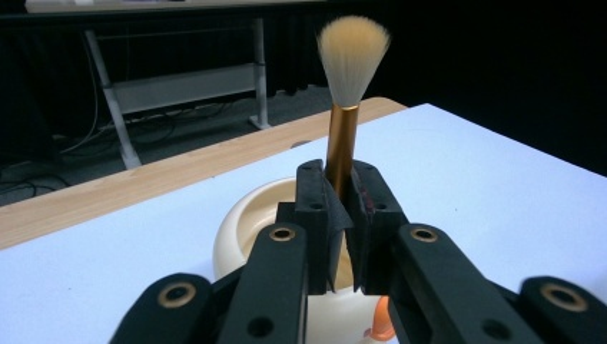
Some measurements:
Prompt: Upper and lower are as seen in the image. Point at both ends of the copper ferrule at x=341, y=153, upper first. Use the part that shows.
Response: x=345, y=105 and x=337, y=199

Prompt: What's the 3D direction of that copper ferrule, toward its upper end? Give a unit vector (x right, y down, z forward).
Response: (0.02, -0.89, -0.46)

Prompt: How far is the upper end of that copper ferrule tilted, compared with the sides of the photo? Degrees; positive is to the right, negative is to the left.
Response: 5

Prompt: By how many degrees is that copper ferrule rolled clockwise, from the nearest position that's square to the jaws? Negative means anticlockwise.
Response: 1

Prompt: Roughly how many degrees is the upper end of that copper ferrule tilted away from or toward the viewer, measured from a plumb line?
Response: Away from the viewer by 10°

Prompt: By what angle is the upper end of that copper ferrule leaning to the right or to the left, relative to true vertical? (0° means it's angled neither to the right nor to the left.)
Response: To the left by 3°

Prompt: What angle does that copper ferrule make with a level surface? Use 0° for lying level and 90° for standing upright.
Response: 80°

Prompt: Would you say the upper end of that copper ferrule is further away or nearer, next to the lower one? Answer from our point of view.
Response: Nearer

